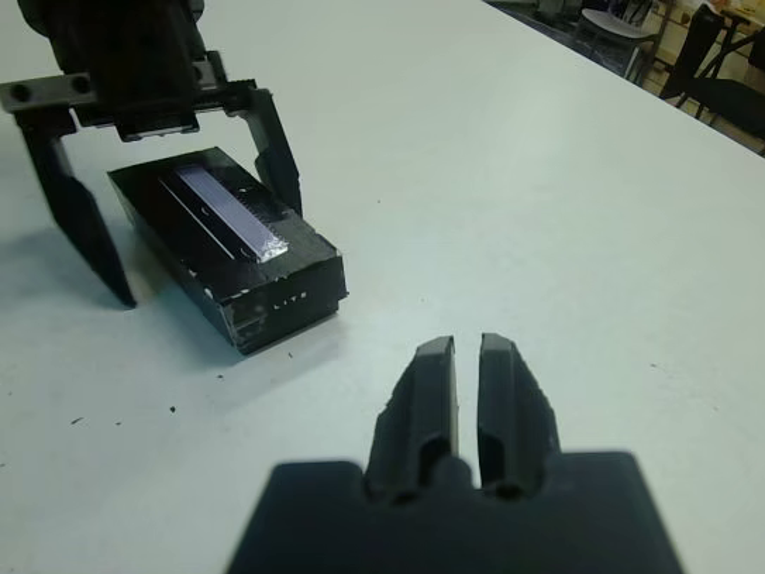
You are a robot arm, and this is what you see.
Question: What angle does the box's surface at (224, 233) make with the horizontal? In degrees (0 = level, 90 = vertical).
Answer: 4 degrees

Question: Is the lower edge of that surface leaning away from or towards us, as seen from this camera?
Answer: towards us

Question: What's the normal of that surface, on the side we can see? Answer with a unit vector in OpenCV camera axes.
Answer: x=0.00, y=-0.71, z=-0.71

